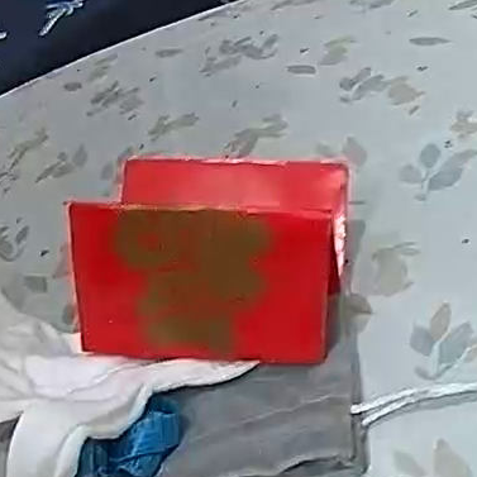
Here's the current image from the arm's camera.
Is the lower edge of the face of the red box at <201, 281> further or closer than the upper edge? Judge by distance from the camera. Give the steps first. Normal (right, down, forward): [-0.21, 0.41, -0.89]
Result: Further
